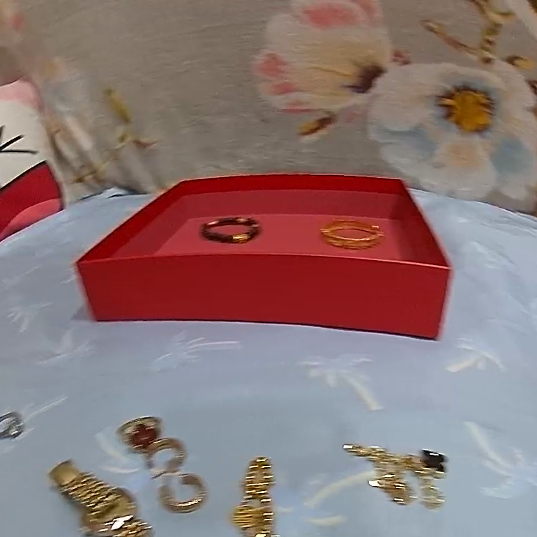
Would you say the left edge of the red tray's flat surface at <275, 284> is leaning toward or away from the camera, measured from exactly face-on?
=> away
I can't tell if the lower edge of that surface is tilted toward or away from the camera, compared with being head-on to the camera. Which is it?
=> away
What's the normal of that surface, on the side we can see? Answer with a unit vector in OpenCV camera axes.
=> [-0.16, 0.40, -0.90]
